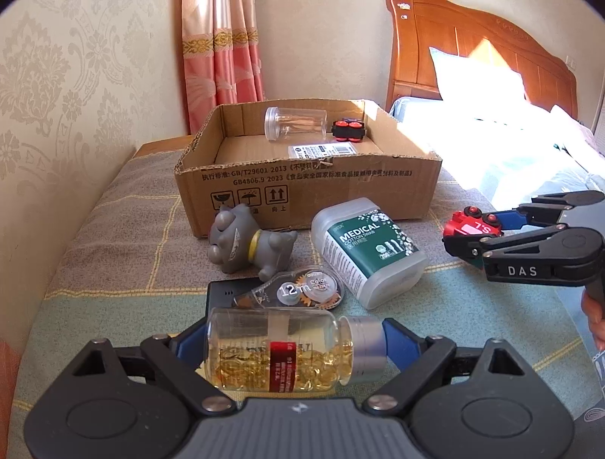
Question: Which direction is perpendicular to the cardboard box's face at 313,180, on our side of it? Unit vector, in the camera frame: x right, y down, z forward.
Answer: (0.14, 0.63, -0.76)

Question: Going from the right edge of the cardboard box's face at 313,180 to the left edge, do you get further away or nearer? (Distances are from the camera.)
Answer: Nearer

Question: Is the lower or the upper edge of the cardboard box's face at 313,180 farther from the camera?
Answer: Lower

